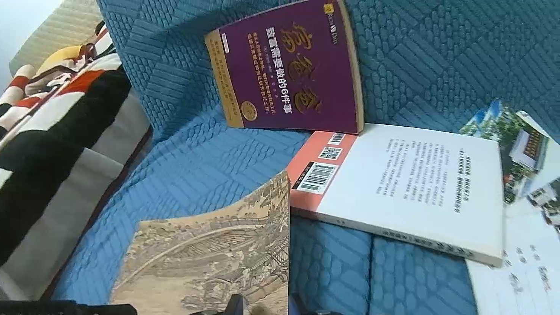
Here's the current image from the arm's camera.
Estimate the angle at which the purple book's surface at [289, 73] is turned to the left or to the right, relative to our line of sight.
Left by 36°.
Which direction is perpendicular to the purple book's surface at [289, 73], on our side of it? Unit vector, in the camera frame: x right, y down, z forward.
x=-0.61, y=0.38, z=-0.70
